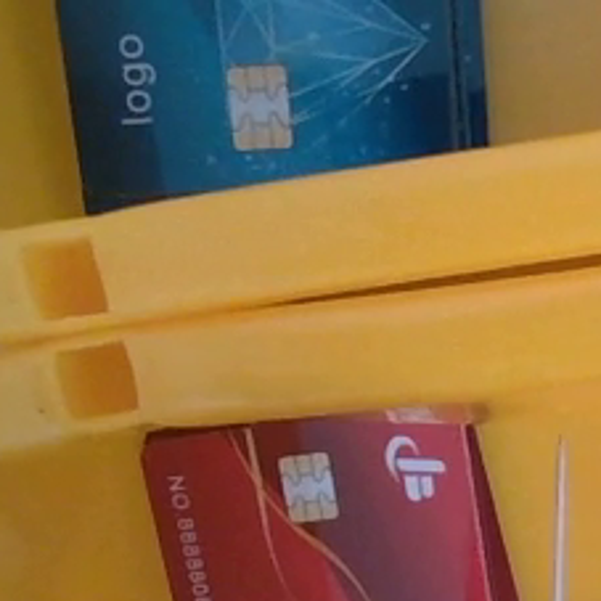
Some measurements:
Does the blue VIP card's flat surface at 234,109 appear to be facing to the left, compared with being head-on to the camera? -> Yes
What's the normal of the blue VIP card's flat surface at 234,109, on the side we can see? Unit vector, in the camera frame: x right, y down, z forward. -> (-0.21, -0.01, -0.98)
